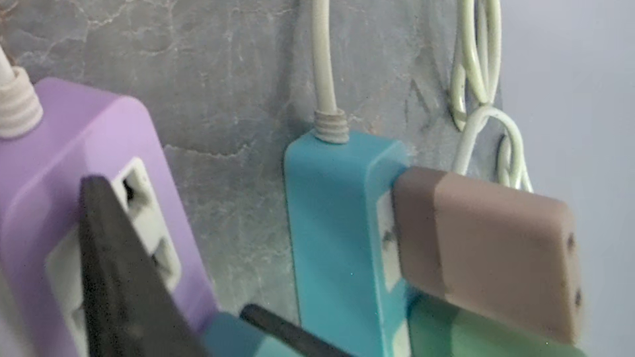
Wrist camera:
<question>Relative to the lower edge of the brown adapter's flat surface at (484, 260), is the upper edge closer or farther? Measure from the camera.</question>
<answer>Closer</answer>
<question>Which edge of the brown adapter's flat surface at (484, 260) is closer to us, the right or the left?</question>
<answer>The right edge</answer>
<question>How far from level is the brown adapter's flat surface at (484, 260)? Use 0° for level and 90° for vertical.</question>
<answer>90°</answer>
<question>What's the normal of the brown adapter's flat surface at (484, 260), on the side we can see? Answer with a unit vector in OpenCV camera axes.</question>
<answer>(-0.42, 0.35, -0.84)</answer>
